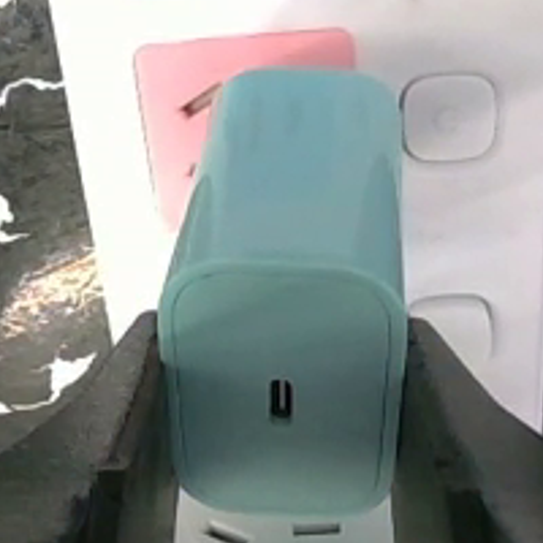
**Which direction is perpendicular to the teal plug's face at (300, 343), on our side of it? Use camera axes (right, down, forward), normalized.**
[-0.08, 0.57, -0.82]

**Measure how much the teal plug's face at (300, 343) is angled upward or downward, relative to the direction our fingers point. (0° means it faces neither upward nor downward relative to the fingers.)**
19 deg upward

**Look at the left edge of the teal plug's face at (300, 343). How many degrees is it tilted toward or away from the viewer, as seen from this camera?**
4 deg away from the viewer

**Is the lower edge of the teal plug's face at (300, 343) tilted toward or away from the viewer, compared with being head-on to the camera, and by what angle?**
39 deg away from the viewer

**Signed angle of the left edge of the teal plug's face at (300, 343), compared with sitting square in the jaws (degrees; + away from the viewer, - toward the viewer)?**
3

